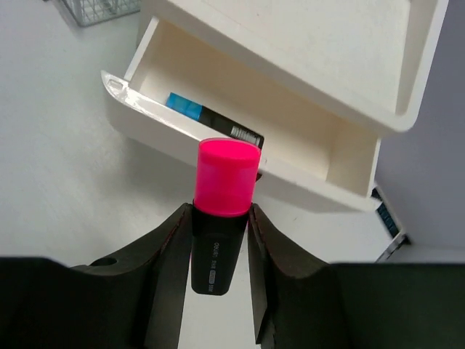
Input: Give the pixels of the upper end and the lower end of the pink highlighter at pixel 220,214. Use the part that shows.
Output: 230,139 and 209,294
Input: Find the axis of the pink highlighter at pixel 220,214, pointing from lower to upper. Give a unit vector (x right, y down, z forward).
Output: [0.13, -0.86, -0.49]
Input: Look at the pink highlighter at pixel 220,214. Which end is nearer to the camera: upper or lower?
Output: upper
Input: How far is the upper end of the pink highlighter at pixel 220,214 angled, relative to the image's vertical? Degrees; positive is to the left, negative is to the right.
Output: -8
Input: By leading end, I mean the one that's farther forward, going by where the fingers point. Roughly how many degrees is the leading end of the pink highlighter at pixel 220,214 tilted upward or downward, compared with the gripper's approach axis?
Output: 70 degrees up
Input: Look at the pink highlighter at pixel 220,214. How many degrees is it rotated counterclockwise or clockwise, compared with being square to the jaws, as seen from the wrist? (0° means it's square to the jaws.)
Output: 7 degrees CW
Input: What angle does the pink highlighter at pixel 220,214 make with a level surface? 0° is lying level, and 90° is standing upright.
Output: 40 degrees
